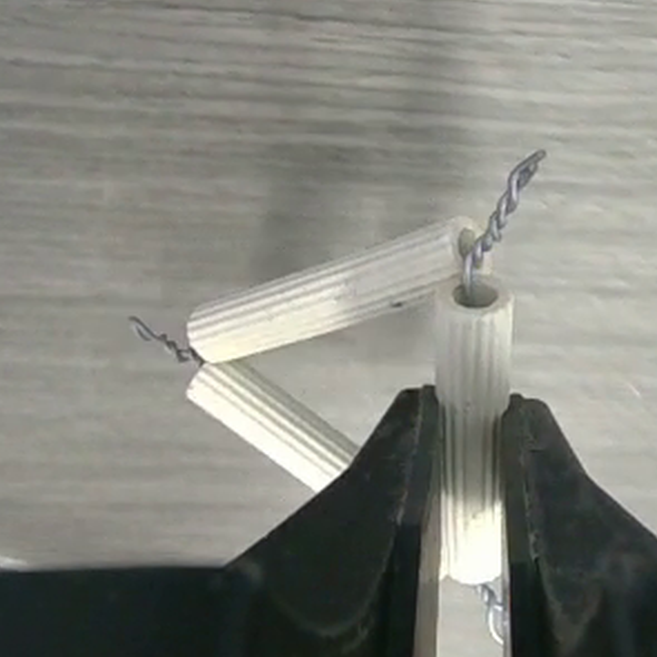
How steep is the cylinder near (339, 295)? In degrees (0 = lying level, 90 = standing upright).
29 degrees.
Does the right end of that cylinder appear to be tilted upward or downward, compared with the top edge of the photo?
Up.
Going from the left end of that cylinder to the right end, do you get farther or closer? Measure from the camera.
Closer.
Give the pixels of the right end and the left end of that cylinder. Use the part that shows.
(481, 246) and (191, 346)
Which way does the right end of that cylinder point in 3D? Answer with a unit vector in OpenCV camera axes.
[0.70, -0.22, -0.68]
